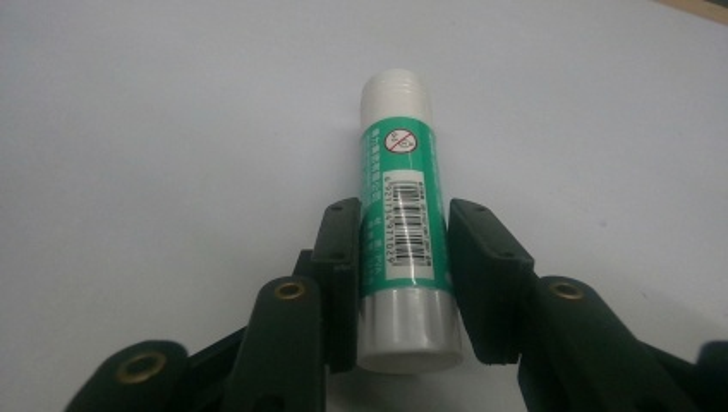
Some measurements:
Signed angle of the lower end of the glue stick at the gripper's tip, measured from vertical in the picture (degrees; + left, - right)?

-2

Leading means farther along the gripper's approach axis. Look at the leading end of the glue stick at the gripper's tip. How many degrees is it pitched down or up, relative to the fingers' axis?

40° up

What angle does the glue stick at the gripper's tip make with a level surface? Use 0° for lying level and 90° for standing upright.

4°

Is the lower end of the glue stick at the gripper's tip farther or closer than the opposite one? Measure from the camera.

Closer

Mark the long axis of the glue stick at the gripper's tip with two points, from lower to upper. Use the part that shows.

(x=407, y=373) and (x=395, y=69)

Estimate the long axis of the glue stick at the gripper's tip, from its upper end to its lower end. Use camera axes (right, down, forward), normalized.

(-0.02, 0.85, -0.53)

